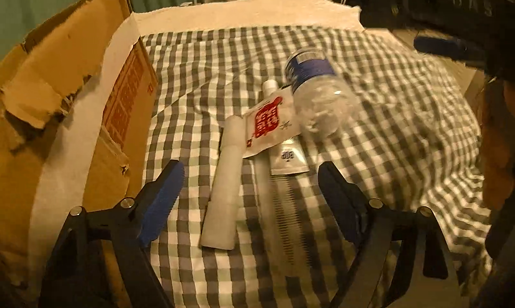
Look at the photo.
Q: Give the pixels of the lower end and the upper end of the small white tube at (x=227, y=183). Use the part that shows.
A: (x=217, y=249) and (x=238, y=116)
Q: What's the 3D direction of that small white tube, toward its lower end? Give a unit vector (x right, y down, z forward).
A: (-0.05, 0.82, -0.57)
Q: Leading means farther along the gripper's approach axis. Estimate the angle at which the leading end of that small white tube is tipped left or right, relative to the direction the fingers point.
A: 5° right
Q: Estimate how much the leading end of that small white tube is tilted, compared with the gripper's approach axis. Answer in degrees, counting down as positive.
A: -27
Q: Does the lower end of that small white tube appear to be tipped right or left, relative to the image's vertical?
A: left
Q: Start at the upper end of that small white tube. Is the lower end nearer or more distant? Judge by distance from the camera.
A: nearer
